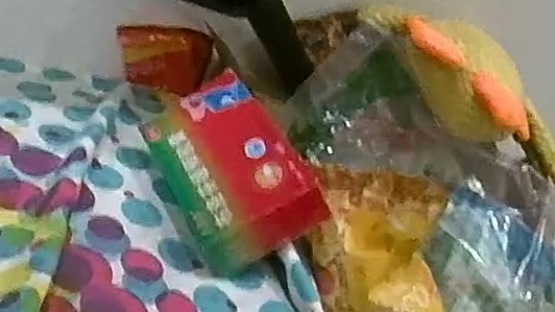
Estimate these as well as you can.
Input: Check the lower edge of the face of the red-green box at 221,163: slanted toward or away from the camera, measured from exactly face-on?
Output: toward the camera
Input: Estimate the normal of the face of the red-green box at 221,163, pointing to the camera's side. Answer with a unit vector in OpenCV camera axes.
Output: [-0.29, -0.64, -0.72]
